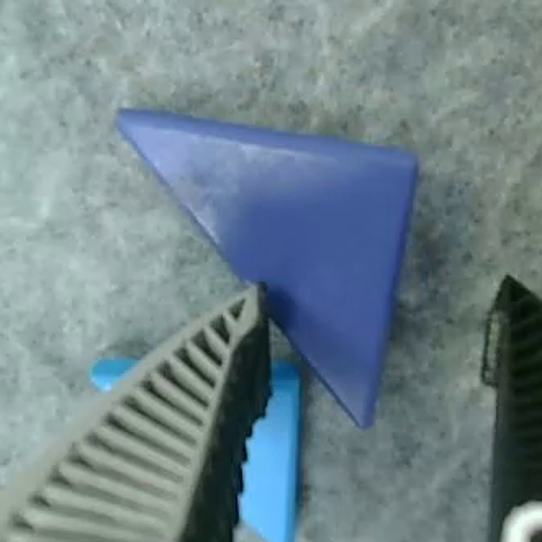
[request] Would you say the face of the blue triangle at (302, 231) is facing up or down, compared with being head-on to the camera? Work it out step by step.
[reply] Normal (right, down, forward): x=-0.13, y=0.27, z=-0.95
Result: Down.
